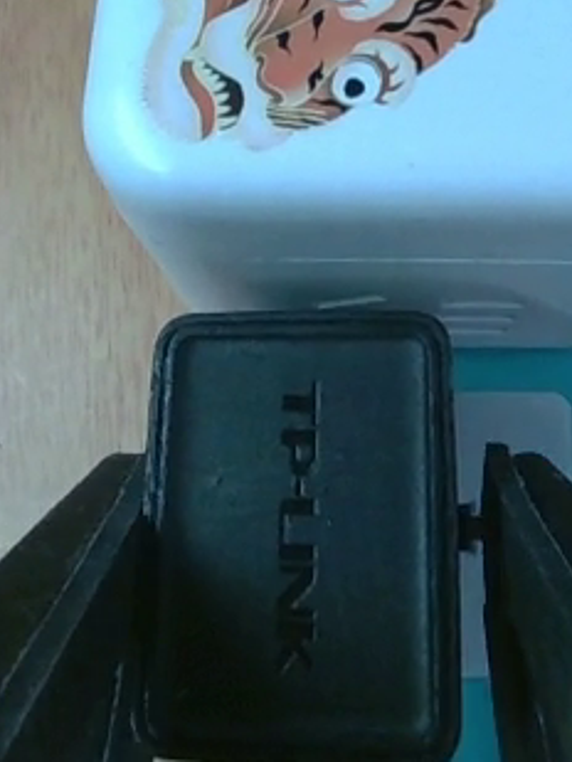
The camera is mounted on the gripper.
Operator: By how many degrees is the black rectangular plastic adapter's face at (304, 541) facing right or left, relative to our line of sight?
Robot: left by 4°
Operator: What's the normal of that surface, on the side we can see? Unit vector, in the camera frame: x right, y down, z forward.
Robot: (-0.09, -0.11, -0.99)
